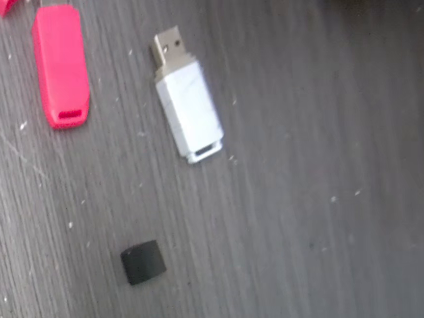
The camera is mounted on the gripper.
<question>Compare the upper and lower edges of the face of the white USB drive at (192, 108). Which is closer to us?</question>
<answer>Lower.</answer>
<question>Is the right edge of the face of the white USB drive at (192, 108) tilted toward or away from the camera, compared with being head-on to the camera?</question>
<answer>Away.</answer>
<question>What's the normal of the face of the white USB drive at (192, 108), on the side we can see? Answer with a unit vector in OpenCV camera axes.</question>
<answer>(0.62, -0.21, -0.75)</answer>
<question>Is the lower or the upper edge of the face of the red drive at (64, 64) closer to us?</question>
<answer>Lower.</answer>
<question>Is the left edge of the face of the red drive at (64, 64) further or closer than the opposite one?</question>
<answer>Closer.</answer>
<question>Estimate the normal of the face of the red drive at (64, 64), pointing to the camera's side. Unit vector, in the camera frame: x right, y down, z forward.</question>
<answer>(0.65, -0.25, -0.72)</answer>
